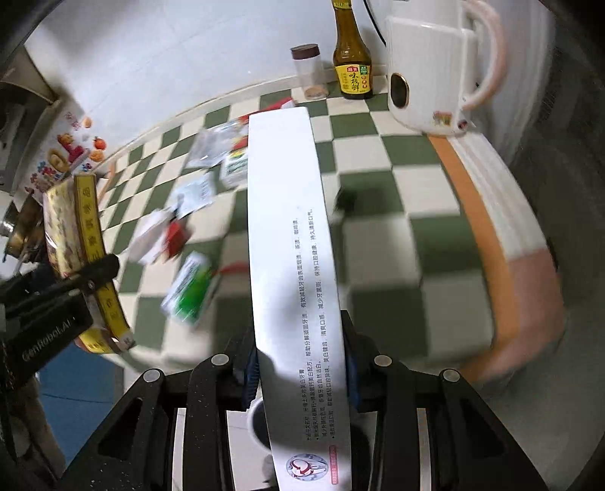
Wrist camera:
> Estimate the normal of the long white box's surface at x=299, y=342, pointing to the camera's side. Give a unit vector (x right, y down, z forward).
x=0.01, y=-0.31, z=-0.95
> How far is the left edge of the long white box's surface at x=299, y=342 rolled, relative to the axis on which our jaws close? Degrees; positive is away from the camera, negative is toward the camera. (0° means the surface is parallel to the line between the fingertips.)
0
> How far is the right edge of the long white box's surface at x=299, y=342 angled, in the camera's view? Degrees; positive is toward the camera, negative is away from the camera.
0
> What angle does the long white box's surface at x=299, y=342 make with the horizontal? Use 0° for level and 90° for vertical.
17°
